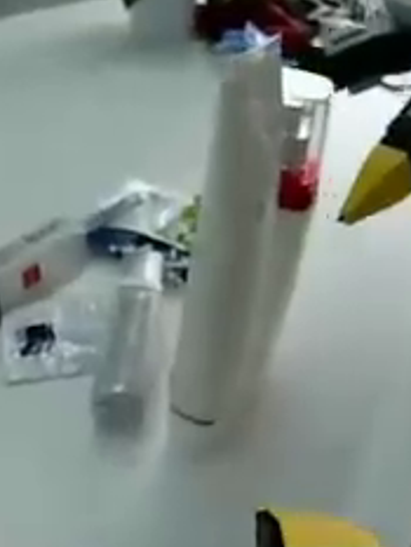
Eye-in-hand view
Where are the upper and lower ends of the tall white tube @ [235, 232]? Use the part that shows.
[256, 40] and [194, 422]
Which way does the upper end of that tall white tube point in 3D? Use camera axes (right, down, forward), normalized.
[0.12, -0.79, -0.60]
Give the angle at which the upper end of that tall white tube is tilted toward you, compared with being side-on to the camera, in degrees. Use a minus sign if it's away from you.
38
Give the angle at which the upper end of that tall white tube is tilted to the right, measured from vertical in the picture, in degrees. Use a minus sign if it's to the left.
9
